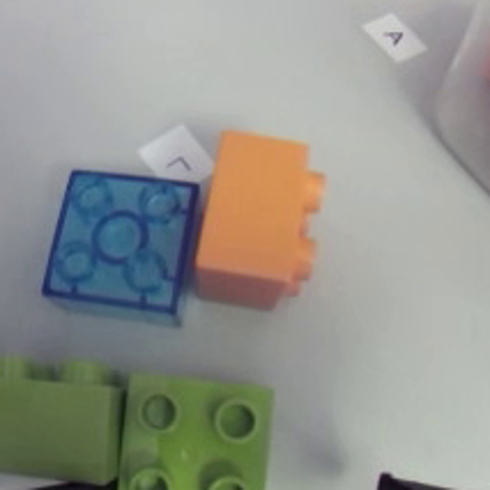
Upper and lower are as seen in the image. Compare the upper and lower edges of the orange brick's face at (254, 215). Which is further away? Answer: the upper edge
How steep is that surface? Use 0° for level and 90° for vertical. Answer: 2°
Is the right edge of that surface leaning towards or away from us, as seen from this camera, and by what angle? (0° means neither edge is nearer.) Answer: away from us by 5°
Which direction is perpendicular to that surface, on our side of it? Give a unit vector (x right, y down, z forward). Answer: (0.07, -0.29, -0.96)
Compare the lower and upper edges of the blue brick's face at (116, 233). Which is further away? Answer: the upper edge
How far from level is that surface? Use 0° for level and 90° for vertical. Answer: 1°
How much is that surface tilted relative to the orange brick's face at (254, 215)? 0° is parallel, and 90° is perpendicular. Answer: 0°
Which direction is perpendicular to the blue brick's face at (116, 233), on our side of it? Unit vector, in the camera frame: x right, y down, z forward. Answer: (0.07, -0.29, -0.95)
